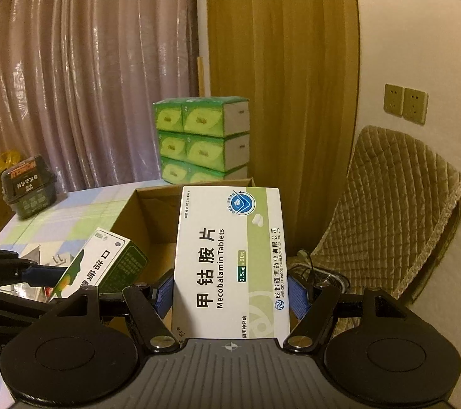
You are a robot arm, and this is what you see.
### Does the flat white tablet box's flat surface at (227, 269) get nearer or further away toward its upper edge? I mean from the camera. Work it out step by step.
Normal (right, down, forward): x=0.03, y=-0.49, z=-0.87
Result: Further away

